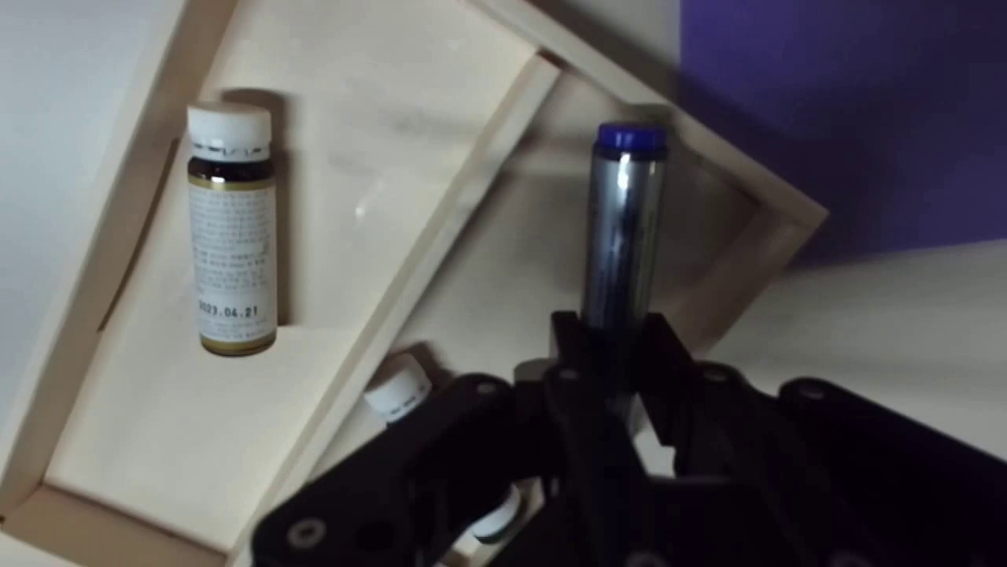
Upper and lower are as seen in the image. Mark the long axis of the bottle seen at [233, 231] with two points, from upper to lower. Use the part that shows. [234, 103] and [232, 356]
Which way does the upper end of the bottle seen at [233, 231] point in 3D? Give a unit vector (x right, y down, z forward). x=0.19, y=-0.90, z=-0.38
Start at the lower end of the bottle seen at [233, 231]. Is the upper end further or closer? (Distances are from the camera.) Closer.
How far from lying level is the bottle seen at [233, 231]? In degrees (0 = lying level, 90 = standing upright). 0°.
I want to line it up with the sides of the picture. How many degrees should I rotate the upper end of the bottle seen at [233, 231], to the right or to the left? 0°.
